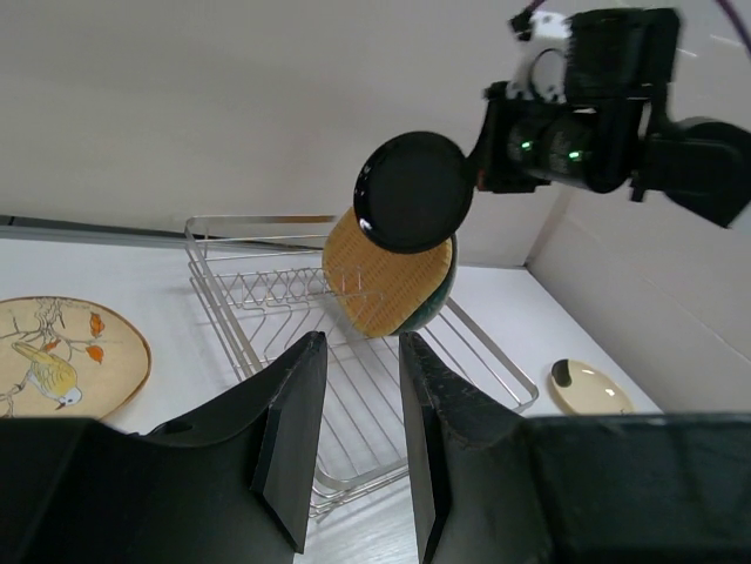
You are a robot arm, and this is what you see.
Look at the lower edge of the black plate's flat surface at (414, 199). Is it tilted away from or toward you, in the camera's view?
toward

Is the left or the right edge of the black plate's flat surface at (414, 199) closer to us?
right

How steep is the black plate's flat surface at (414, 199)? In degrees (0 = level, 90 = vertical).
61°

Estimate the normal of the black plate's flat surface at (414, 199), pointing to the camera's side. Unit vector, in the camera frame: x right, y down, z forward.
[-0.35, -0.14, -0.93]

